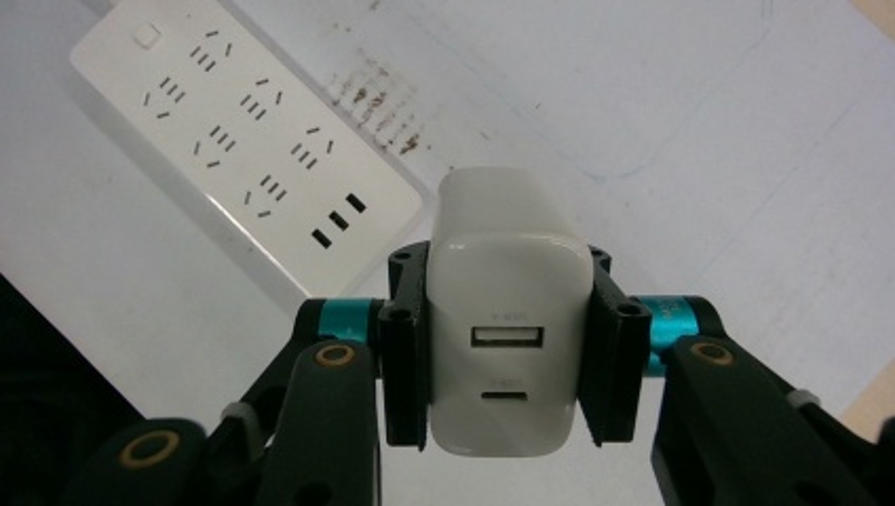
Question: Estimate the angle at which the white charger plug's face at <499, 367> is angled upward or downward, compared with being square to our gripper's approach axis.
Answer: downward by 1 deg

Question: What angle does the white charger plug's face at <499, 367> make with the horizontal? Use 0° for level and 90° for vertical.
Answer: 22 deg

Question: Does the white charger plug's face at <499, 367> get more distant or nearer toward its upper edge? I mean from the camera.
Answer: nearer

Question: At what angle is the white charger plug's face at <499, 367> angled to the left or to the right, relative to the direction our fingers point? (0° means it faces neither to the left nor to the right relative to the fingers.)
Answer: to the left by 1 deg

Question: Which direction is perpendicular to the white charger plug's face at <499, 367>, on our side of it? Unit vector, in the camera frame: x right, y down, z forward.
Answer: x=-0.01, y=0.32, z=-0.95

